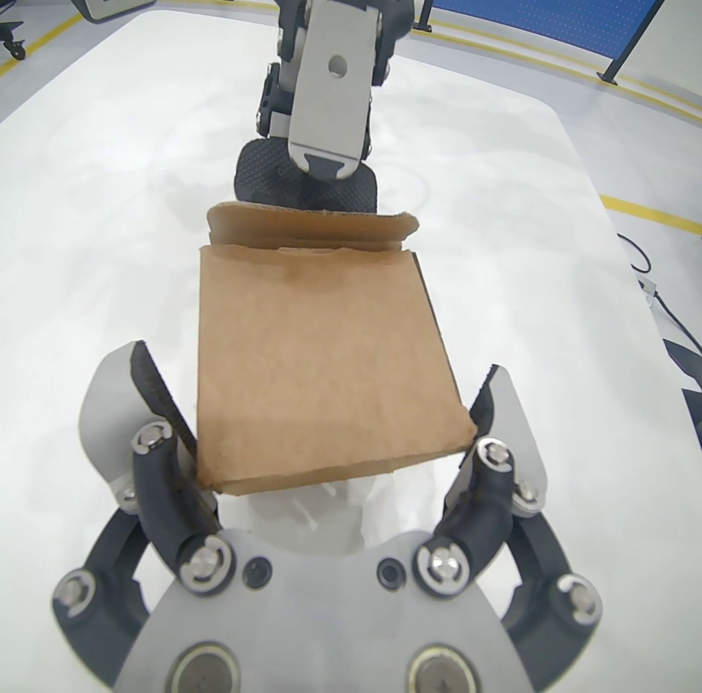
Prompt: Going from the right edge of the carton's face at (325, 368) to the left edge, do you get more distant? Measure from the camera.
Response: no

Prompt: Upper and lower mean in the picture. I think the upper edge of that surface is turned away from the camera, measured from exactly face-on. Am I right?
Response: yes

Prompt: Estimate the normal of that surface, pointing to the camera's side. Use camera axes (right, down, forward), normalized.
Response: [0.21, -0.46, -0.86]

